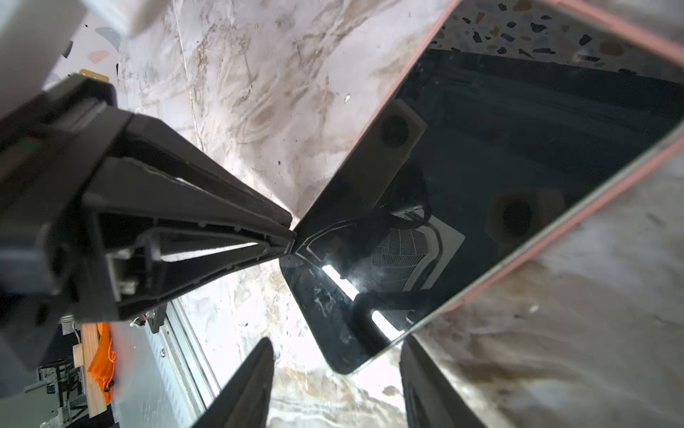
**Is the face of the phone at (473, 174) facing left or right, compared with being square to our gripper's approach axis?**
Left

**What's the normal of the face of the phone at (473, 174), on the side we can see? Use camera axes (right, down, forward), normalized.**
x=-0.56, y=-0.04, z=-0.83

